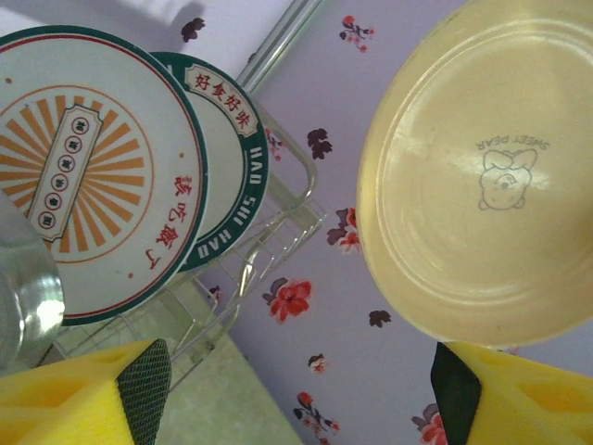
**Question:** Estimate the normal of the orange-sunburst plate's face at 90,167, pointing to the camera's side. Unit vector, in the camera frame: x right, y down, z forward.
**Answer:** (-0.04, 0.03, -1.00)

